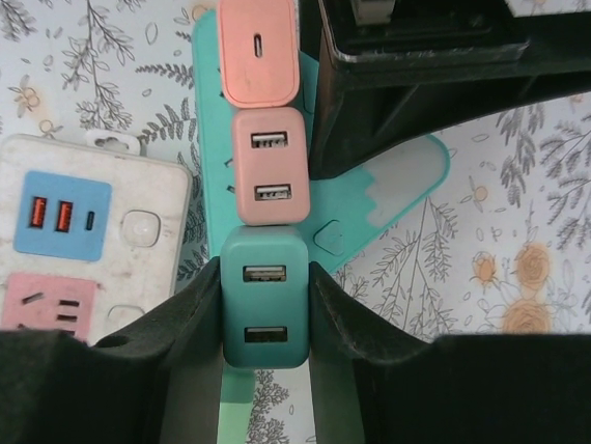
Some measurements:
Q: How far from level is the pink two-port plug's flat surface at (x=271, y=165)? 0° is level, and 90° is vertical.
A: 10 deg.
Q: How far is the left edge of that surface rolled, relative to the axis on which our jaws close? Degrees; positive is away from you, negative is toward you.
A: -5
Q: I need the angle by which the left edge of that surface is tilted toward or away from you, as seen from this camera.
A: 5 deg toward.
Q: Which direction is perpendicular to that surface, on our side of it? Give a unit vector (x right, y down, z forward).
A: (0.15, 0.07, -0.99)
